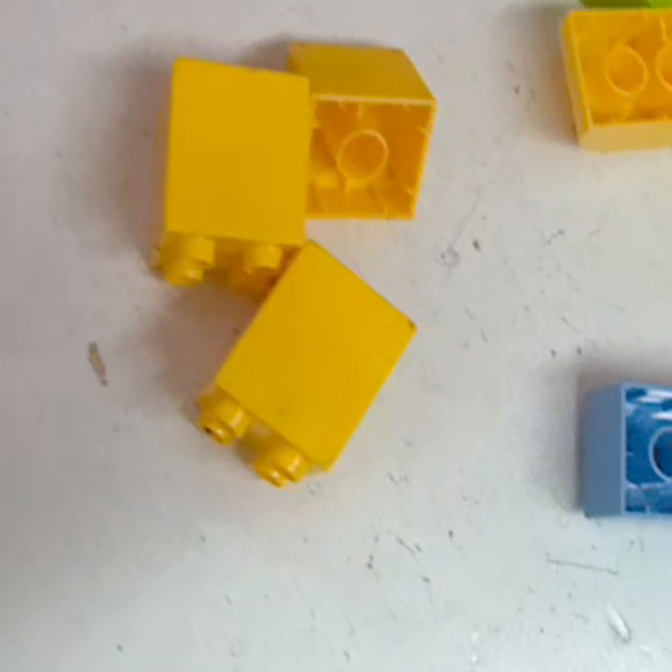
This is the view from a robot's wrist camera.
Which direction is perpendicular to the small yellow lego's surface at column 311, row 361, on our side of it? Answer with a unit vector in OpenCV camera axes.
(0.26, -0.15, -0.95)
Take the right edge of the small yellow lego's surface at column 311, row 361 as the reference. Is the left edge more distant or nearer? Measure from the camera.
Nearer.
